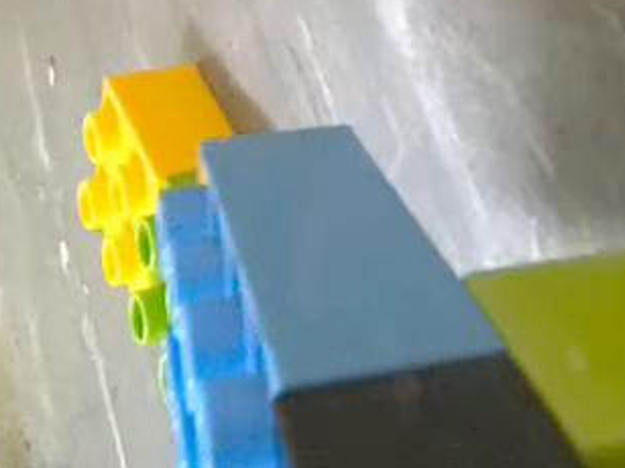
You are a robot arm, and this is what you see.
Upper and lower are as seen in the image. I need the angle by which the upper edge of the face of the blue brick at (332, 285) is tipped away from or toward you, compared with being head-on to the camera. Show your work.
Normal (right, down, forward): [-0.07, -0.92, -0.38]
Result: Away by 65 degrees
